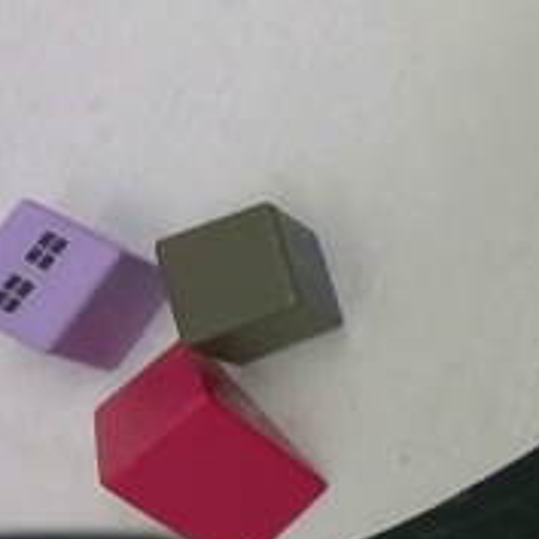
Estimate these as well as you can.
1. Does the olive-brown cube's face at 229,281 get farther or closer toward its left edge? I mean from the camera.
farther
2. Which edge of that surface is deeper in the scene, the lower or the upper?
upper
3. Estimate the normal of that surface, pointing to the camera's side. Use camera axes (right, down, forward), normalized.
x=-0.37, y=-0.25, z=-0.89
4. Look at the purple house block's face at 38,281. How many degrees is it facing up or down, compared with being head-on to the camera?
up by 16 degrees
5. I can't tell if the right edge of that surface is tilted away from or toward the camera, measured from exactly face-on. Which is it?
toward
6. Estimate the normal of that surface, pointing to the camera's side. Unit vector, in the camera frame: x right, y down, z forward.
x=-0.39, y=-0.25, z=-0.89
